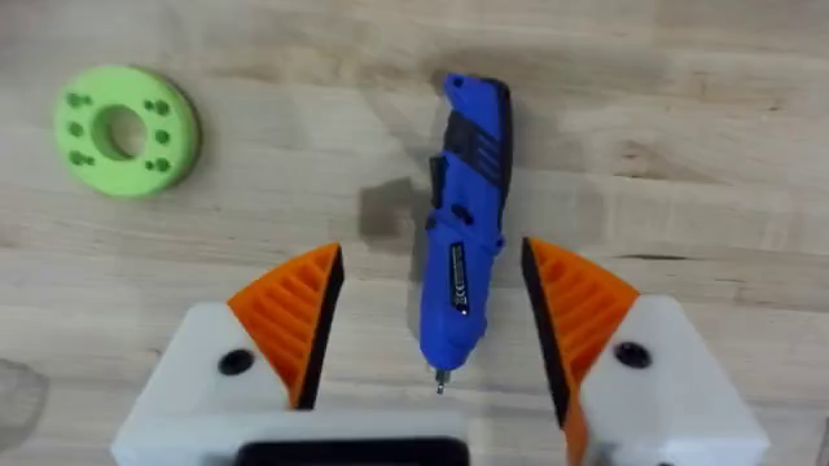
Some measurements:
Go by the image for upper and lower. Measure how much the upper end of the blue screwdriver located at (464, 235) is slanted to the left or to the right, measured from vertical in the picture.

right by 8 degrees

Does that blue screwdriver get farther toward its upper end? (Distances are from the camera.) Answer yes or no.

no

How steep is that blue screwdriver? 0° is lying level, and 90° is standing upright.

3 degrees

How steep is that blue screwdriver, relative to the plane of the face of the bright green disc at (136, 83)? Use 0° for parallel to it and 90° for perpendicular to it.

2 degrees

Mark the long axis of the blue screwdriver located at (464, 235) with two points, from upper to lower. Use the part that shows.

(486, 77) and (442, 393)

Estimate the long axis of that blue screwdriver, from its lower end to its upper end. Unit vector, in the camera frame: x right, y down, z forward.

(0.12, -0.98, -0.15)

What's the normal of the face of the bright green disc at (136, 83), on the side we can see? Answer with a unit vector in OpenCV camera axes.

(-0.01, 0.18, -0.98)

